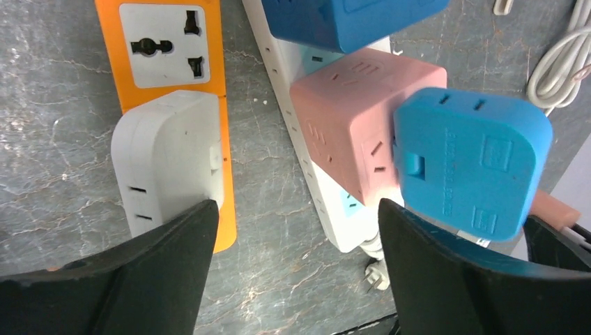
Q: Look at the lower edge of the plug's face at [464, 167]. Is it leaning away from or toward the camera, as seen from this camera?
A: away from the camera
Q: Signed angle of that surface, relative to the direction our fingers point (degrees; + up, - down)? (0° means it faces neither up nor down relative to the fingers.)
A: -2
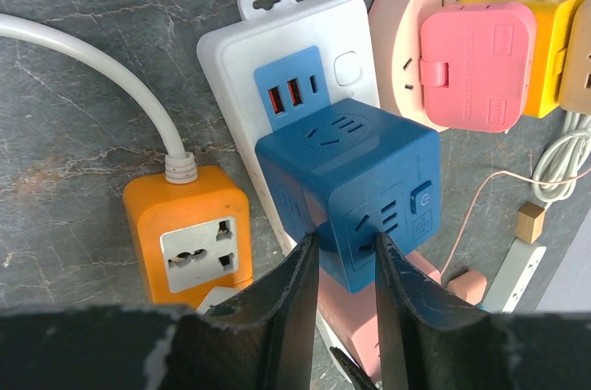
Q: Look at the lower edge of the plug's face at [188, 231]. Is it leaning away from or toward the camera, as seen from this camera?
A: away from the camera
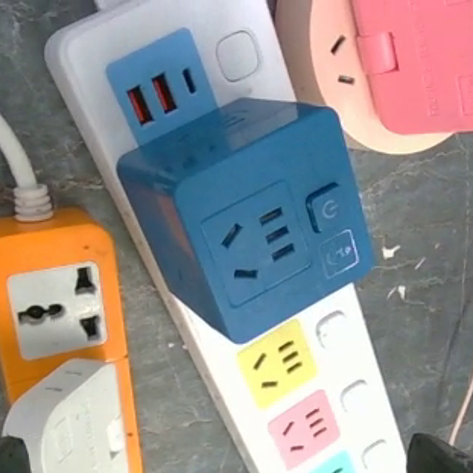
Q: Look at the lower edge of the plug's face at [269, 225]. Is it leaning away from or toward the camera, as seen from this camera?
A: away from the camera
